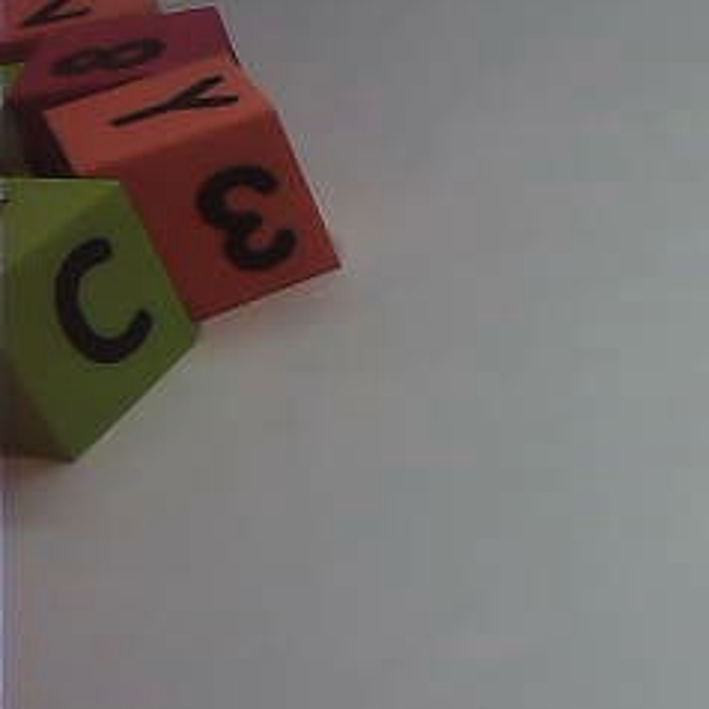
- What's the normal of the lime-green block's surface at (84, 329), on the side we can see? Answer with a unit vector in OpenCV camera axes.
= [0.81, 0.04, -0.58]
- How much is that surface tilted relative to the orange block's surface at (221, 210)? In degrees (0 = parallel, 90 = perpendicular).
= 42 degrees
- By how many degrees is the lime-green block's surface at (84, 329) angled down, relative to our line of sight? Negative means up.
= 3
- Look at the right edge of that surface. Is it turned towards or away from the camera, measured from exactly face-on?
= away from the camera
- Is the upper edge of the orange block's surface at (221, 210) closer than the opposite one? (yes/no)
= yes
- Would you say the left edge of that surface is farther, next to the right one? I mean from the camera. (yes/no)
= no
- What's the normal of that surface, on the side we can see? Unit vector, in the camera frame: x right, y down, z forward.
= [0.28, 0.44, -0.85]
